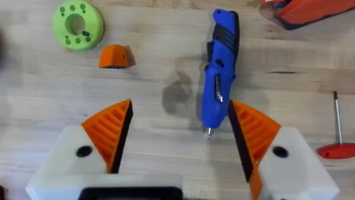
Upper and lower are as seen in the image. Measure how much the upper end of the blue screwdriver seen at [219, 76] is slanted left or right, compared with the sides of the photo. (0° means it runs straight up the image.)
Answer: 9 deg right
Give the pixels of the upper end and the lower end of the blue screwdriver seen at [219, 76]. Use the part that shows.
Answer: [229, 9] and [209, 137]
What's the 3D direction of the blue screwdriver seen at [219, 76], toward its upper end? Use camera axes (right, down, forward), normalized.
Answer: [0.14, -0.98, -0.10]
